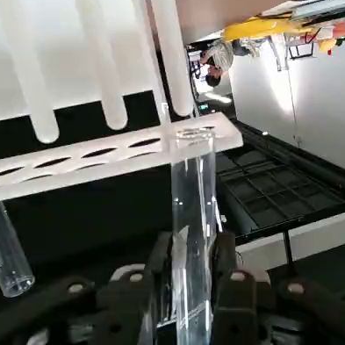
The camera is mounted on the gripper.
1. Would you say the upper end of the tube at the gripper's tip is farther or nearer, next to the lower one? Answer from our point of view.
Nearer
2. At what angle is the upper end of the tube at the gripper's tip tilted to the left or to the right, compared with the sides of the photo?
0 deg
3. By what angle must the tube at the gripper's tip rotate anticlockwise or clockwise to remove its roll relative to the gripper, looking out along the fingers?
0 deg
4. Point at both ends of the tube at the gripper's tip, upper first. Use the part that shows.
column 193, row 128 and column 193, row 344
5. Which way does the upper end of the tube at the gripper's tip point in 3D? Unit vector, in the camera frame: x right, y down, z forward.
x=-0.01, y=-0.99, z=-0.14
